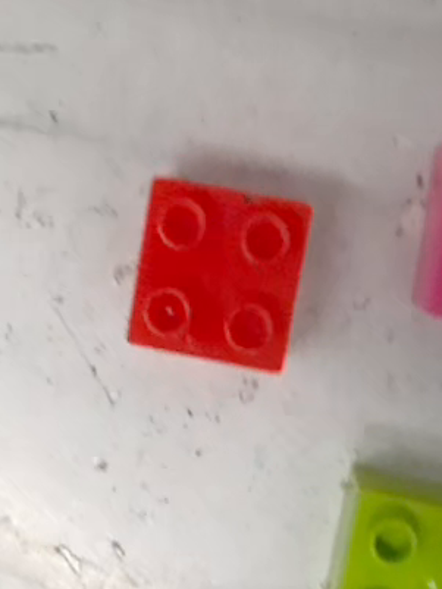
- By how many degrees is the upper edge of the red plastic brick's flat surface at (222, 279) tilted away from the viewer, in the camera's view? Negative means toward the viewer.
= -7
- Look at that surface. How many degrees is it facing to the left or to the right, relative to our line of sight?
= 0°
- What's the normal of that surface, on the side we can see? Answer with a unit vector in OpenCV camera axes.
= (0.00, 0.13, -0.99)
